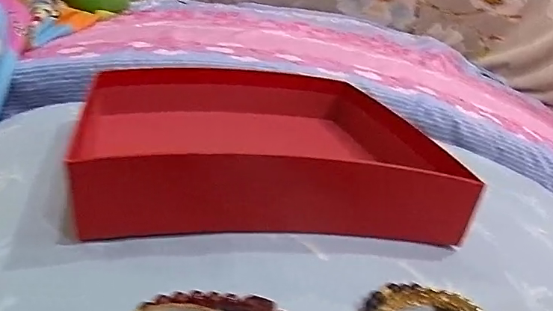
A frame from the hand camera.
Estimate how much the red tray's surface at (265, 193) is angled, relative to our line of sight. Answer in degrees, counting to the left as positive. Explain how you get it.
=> Normal (right, down, forward): [0.23, 0.42, -0.88]
Result: -14
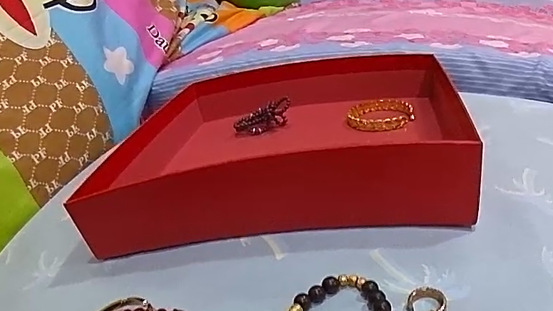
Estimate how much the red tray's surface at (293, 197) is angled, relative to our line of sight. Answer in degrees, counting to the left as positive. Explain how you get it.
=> Normal (right, down, forward): [-0.16, 0.46, -0.87]
Result: 9
